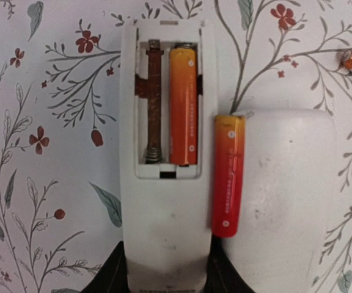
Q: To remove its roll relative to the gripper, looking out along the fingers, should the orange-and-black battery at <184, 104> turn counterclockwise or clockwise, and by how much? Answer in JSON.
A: {"turn": "counterclockwise", "degrees": 1}
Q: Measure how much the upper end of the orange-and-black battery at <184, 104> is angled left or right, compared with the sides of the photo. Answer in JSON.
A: {"direction": "none", "degrees": 0}
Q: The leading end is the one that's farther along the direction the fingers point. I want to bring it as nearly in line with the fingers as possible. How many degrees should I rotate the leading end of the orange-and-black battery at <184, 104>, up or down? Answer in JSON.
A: {"turn": "down", "degrees": 68}
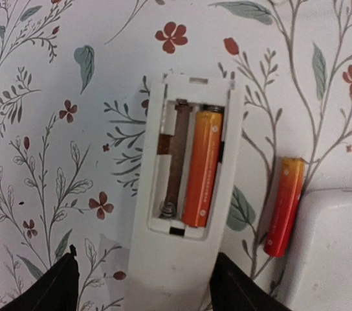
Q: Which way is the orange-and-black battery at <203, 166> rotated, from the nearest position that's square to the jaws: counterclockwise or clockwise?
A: Clockwise
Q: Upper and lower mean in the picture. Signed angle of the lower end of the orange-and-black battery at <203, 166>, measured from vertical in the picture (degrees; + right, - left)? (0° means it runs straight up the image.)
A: -9
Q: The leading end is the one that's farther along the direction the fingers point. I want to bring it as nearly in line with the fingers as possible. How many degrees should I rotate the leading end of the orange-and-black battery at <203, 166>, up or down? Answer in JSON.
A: {"turn": "down", "degrees": 66}
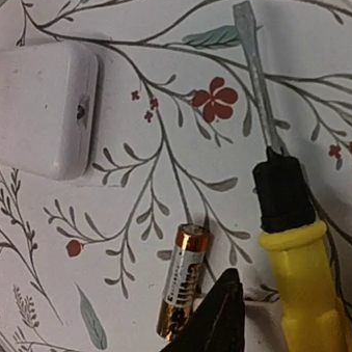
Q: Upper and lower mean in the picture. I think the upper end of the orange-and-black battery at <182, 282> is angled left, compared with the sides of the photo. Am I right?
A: No
